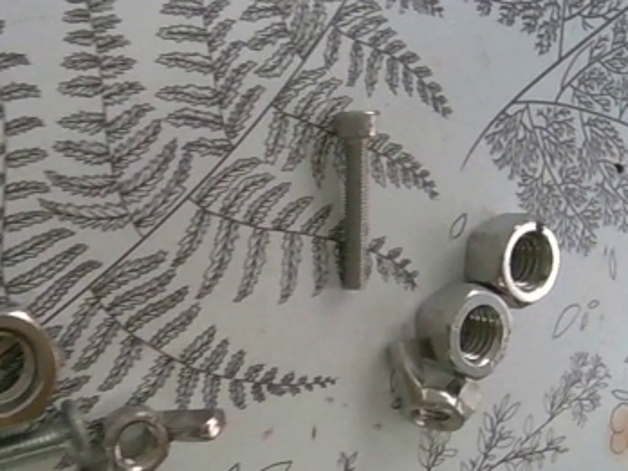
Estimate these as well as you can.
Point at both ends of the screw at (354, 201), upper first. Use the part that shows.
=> (355, 111) and (353, 289)
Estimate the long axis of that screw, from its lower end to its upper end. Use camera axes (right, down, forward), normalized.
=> (0.00, -0.99, -0.15)
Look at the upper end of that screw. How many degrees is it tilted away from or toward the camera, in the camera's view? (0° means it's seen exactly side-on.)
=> 6° toward.
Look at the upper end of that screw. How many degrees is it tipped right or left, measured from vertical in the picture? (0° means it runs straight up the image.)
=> 1° right.
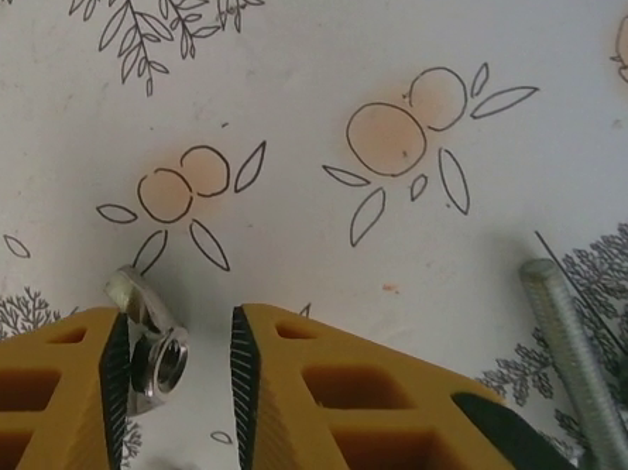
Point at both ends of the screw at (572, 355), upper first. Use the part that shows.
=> (536, 259) and (616, 469)
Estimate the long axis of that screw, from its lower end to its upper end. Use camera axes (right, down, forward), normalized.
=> (-0.34, -0.87, -0.36)
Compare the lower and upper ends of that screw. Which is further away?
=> Lower.
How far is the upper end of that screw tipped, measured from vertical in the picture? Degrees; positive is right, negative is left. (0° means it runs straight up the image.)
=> -21
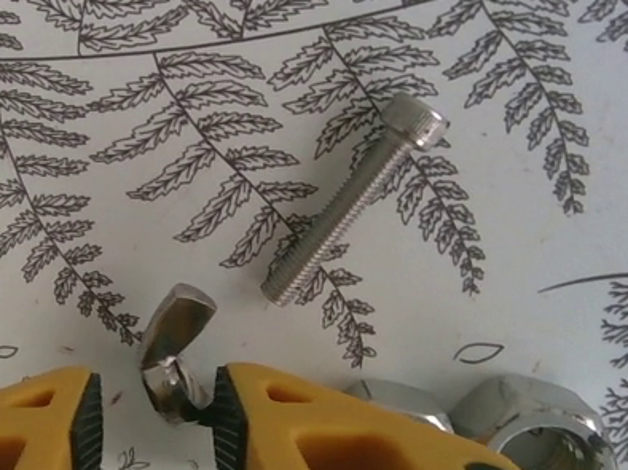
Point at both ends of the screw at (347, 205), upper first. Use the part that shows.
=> (426, 105) and (271, 300)
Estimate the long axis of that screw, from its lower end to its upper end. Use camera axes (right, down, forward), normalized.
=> (0.60, -0.77, -0.20)
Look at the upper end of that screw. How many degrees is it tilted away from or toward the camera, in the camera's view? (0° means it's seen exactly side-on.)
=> 8° toward.
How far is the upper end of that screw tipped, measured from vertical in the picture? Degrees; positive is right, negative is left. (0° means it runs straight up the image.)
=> 38
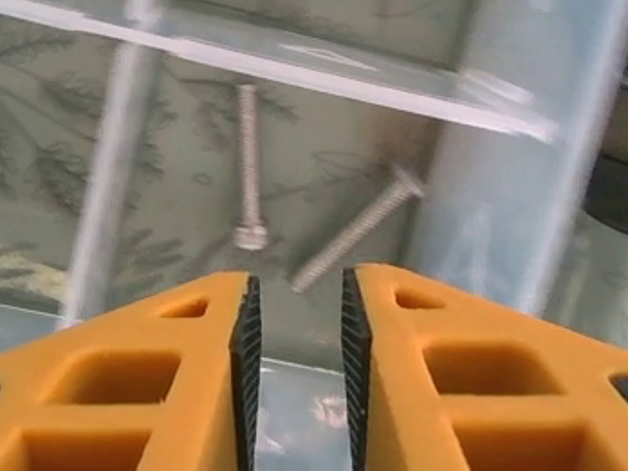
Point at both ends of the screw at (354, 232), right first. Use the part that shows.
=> (414, 176) and (293, 289)
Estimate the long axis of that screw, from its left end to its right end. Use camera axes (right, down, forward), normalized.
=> (0.73, -0.66, -0.17)
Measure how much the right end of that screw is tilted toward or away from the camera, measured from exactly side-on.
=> 8° toward.
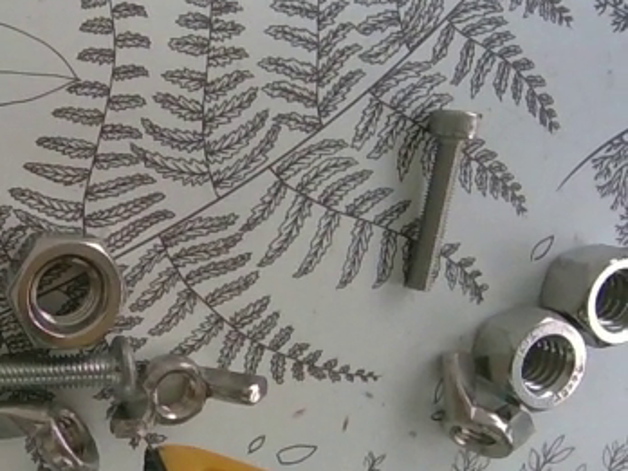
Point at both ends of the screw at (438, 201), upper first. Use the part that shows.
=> (458, 110) and (417, 289)
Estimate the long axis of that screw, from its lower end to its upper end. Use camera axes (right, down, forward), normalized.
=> (0.19, -0.97, -0.12)
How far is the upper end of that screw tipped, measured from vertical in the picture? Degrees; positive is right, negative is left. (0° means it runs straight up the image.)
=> 13
